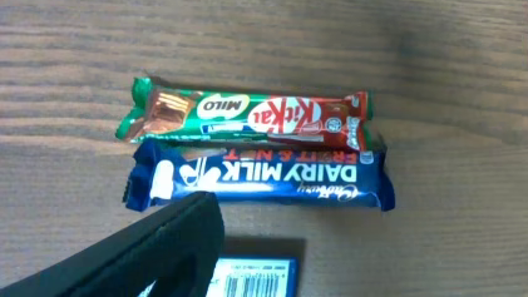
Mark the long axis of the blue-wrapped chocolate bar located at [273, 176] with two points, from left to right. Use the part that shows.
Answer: [129, 166] and [395, 185]
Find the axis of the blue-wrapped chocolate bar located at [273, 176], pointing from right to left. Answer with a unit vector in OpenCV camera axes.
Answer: x=-0.98, y=-0.11, z=0.14
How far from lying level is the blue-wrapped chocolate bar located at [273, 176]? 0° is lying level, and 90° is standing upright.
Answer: 0°
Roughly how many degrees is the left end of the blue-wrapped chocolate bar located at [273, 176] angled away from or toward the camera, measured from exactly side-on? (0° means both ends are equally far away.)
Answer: 7° away
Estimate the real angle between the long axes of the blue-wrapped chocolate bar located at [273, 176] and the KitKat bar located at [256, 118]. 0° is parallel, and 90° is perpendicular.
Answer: 2°
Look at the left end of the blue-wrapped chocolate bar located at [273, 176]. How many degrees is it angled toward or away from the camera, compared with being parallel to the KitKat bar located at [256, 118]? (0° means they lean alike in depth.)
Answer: 0°
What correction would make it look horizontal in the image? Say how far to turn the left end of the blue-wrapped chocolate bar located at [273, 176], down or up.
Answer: Turn it 4° down
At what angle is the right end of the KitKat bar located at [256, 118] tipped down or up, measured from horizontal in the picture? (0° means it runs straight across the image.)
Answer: 3° down
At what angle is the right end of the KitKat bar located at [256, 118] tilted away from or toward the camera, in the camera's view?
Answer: 11° toward
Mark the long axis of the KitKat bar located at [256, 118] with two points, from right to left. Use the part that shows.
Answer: [371, 125] and [119, 109]
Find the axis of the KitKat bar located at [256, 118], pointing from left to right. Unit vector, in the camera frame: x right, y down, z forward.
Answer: x=0.99, y=0.08, z=-0.15
